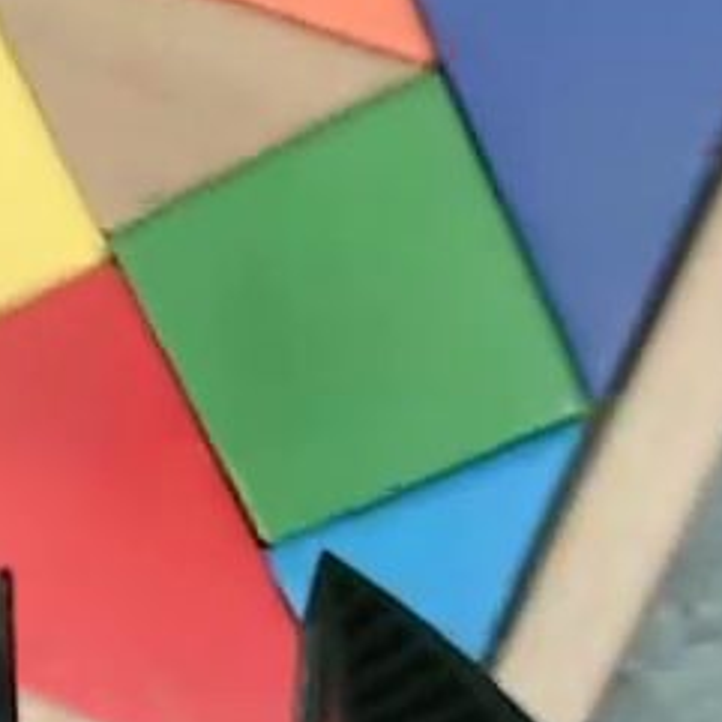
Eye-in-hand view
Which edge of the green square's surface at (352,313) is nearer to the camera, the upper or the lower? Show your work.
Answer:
Normal (right, down, forward): (-0.02, 0.21, -0.98)
Result: Upper
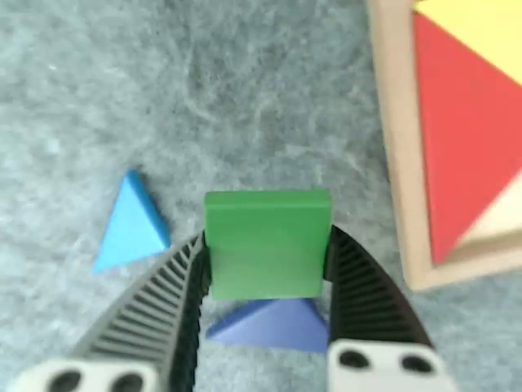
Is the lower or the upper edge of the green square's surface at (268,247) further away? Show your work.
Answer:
Normal (right, down, forward): (0.03, 0.45, -0.89)
Result: Lower
